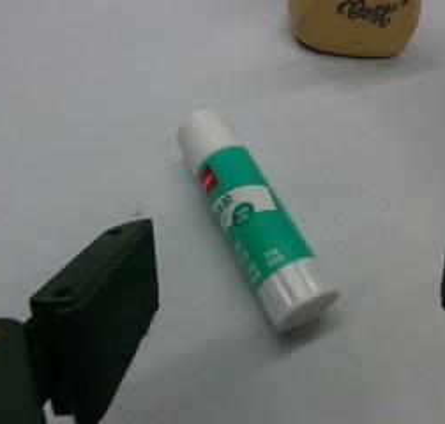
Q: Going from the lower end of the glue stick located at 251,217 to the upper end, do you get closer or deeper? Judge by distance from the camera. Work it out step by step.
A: Ends: upper 189,115; lower 313,319
Axis, lower to upper (right, down, forward): x=-0.41, y=-0.74, z=0.53
Result: Deeper.
